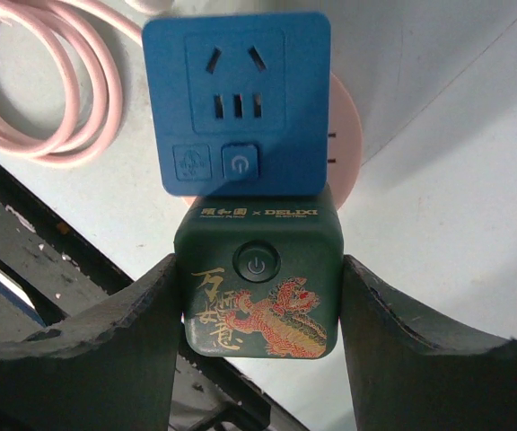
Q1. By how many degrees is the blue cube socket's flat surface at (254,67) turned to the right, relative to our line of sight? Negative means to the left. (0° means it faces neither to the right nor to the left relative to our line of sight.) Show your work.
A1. Normal (right, down, forward): (-0.07, 0.38, -0.92)
Result: -5

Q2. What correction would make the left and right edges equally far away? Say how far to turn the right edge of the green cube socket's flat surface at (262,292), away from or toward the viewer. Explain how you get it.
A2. Normal (right, down, forward): (-0.07, 0.33, -0.94)
Result: turn it away from the viewer by 4 deg

